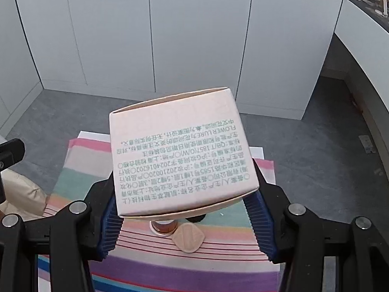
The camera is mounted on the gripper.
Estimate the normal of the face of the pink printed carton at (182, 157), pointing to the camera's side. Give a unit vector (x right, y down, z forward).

(-0.05, -0.32, -0.95)

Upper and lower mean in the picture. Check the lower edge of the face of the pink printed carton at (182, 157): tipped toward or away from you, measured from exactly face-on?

toward

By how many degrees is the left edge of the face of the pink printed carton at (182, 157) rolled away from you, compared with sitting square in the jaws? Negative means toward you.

5

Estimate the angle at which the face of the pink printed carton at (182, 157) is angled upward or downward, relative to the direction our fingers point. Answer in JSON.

{"direction": "up", "degrees": 44}

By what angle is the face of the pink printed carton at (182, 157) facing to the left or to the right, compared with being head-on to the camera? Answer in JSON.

{"direction": "left", "degrees": 6}

